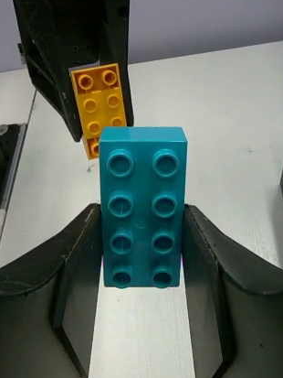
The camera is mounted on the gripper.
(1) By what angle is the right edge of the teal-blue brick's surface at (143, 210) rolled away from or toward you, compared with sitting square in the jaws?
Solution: 2° away
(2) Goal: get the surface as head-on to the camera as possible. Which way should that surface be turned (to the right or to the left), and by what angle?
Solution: turn it 2° left
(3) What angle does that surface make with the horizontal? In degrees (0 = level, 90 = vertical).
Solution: 56°
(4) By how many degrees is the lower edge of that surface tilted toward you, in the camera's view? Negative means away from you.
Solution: -24
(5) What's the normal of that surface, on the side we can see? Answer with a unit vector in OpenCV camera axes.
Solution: [0.02, 0.36, -0.93]
